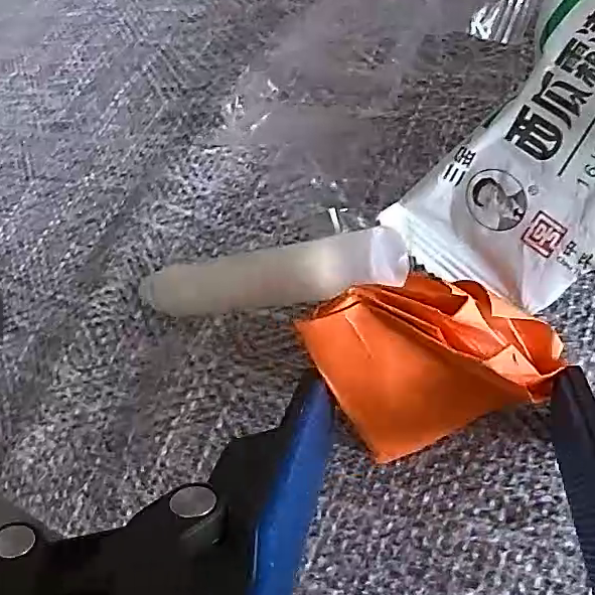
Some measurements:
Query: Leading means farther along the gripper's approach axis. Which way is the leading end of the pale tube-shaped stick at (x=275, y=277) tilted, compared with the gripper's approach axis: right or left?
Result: Left.
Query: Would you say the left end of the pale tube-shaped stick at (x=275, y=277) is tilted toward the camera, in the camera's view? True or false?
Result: False.
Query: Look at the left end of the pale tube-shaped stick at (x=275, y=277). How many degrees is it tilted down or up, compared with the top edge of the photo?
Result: 11° down.
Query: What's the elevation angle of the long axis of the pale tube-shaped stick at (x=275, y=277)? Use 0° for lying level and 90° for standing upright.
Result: 17°.
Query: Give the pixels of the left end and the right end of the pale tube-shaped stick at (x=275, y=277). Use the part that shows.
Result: (x=143, y=302) and (x=408, y=251)
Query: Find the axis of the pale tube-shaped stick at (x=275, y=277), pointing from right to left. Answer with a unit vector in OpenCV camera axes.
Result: x=-0.78, y=0.13, z=0.61
